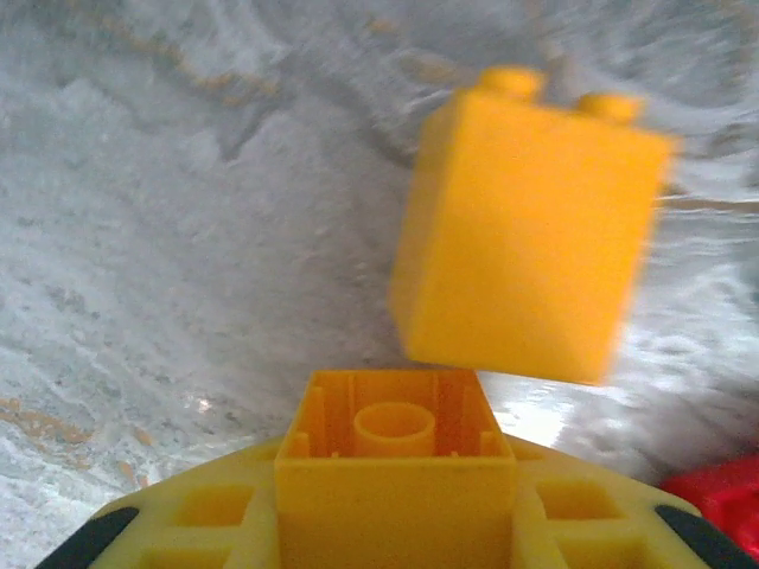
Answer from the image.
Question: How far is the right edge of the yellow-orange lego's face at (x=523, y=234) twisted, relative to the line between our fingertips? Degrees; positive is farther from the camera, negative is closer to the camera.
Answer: 4

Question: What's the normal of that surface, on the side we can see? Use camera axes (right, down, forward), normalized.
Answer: (0.05, 0.21, -0.98)

